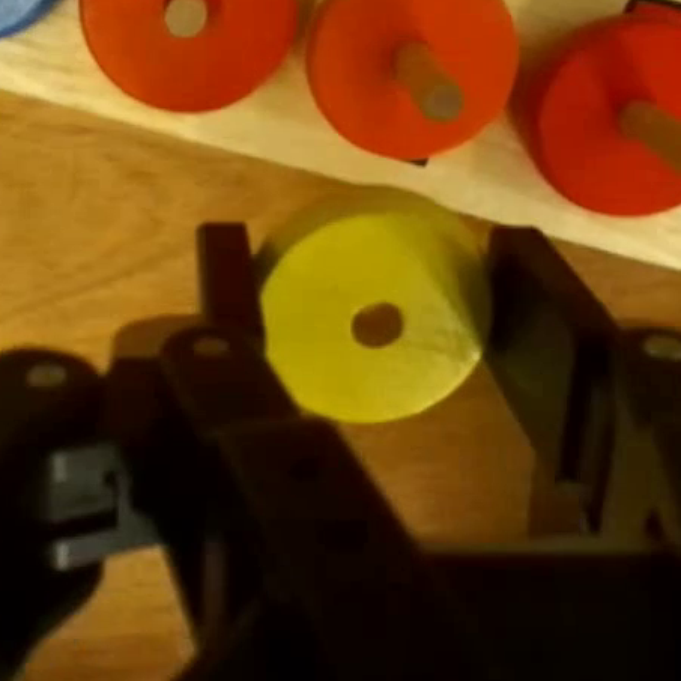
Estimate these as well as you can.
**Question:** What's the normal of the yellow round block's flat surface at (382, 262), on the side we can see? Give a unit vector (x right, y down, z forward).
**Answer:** [0.12, 0.45, -0.89]

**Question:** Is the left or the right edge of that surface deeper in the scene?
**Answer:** The right edge

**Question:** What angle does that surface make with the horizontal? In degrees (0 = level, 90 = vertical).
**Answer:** 4°

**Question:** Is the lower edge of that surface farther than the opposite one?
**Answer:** Yes

